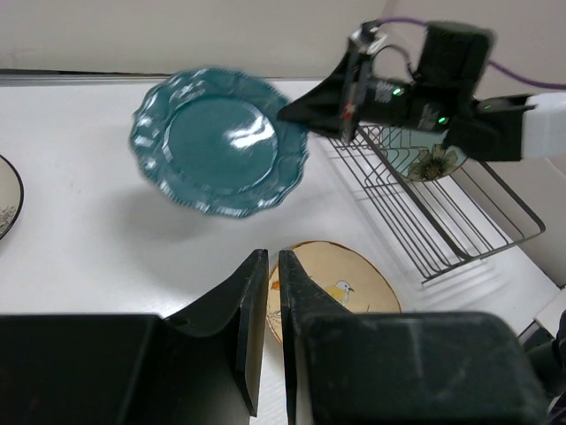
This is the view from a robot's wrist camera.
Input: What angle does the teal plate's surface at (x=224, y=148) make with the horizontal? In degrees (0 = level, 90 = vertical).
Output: 18 degrees
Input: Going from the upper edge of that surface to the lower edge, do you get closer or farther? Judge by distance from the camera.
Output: closer
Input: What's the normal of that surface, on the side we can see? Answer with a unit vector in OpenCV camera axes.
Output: [0.26, -0.37, -0.89]
